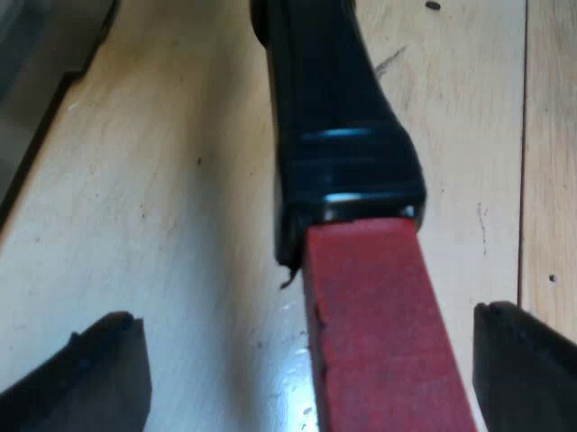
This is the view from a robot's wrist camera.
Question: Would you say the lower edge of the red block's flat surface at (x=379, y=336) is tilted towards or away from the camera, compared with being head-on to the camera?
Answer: Towards.

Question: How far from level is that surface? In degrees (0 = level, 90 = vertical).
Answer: 2 degrees.

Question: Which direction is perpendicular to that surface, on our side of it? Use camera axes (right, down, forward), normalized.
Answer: x=0.04, y=-0.49, z=-0.87

